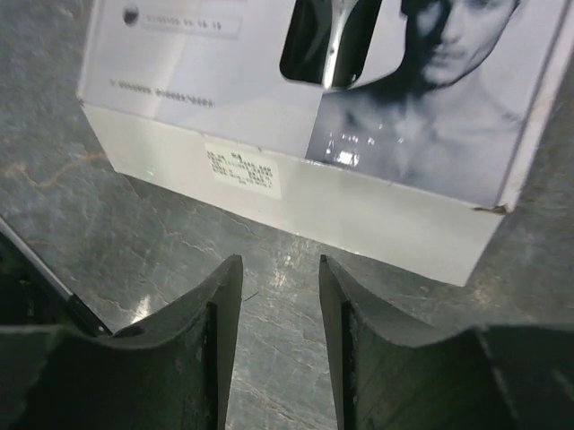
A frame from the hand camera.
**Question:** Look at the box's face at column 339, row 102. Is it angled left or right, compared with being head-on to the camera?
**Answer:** Left.

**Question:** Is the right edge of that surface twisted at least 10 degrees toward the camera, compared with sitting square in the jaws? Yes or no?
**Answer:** Yes.

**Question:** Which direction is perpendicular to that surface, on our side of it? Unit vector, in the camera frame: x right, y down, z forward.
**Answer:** x=-0.39, y=0.02, z=-0.92

